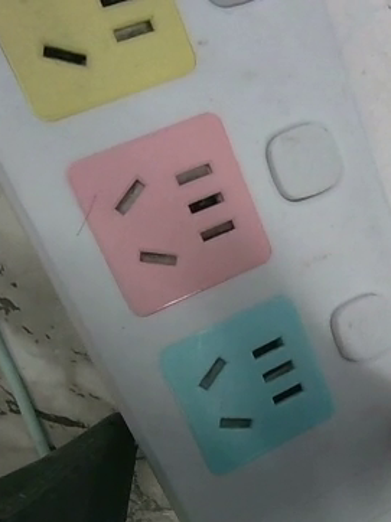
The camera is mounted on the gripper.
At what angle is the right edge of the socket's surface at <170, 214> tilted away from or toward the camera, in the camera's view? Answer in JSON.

{"direction": "away", "degrees": 5}

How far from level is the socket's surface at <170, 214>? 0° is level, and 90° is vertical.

1 degree

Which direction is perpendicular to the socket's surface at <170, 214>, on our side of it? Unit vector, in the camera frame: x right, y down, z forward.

x=0.13, y=0.06, z=-0.99

